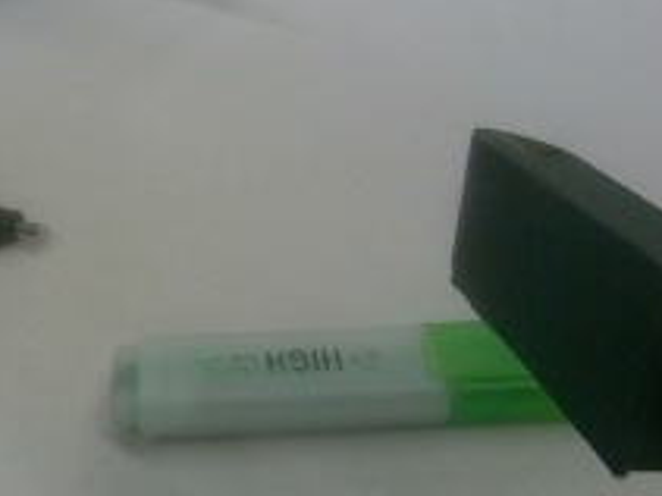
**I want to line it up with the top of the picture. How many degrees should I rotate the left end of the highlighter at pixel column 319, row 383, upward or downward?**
turn it 3° upward

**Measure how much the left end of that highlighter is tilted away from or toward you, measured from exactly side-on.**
8° toward me

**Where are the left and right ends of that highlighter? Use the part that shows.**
column 114, row 393 and column 549, row 371

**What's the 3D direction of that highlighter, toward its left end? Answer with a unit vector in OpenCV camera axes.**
[-0.98, 0.08, -0.16]

